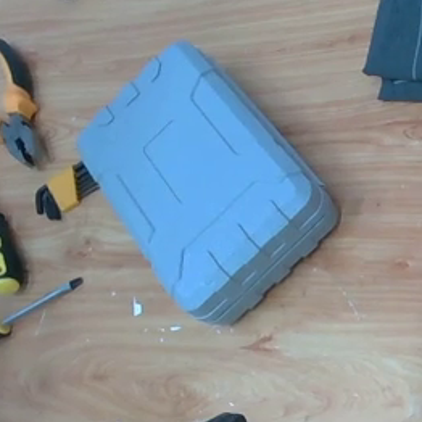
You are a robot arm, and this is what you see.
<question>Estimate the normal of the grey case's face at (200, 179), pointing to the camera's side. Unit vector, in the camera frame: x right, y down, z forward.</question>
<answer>[-0.60, -0.41, -0.69]</answer>
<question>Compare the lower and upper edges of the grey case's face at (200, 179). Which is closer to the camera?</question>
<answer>lower</answer>
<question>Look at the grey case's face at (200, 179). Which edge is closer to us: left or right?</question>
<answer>right</answer>
